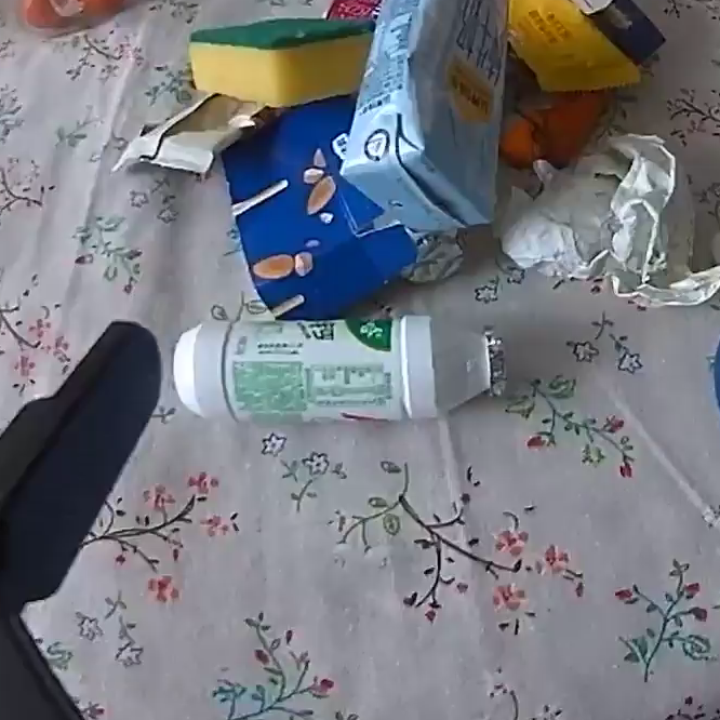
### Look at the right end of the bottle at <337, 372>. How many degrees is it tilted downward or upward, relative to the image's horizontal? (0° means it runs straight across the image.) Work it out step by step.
Ends: right <502, 364>; left <172, 370>
Result: 1° up.

